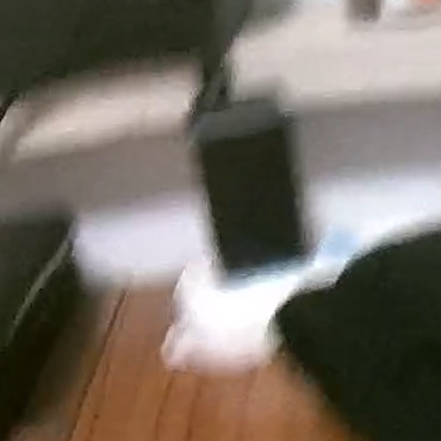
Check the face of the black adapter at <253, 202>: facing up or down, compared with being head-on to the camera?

down

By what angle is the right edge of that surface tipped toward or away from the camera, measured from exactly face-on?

6° away

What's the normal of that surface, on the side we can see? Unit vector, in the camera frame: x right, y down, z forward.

(0.07, 0.35, -0.93)

